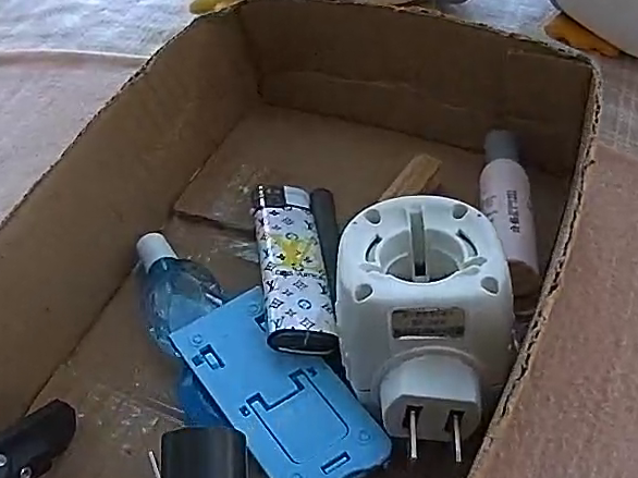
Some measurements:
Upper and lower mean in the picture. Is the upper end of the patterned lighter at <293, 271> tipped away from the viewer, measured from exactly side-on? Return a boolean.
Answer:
true
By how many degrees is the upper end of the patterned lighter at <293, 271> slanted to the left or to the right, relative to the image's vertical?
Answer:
to the left by 10°
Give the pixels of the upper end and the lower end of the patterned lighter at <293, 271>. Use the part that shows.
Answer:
<277, 183> and <308, 359>
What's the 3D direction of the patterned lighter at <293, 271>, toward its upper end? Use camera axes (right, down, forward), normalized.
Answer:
[-0.14, -0.61, 0.78]
